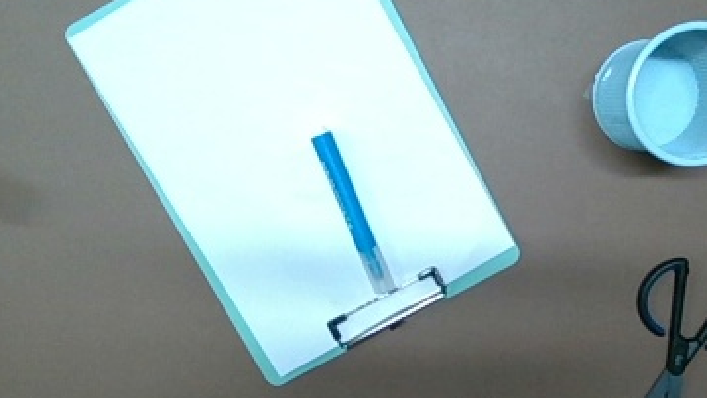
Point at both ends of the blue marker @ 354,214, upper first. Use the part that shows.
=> 320,134 and 386,294
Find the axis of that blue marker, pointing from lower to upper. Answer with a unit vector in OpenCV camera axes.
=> [-0.37, -0.91, -0.17]
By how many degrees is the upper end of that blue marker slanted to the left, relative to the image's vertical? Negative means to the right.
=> 22
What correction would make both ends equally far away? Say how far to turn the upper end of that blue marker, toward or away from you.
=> turn it away from me by 11°
